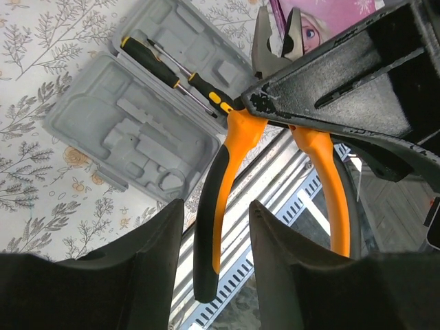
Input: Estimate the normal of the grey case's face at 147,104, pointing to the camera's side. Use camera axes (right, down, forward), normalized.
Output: [0.38, 0.01, -0.92]
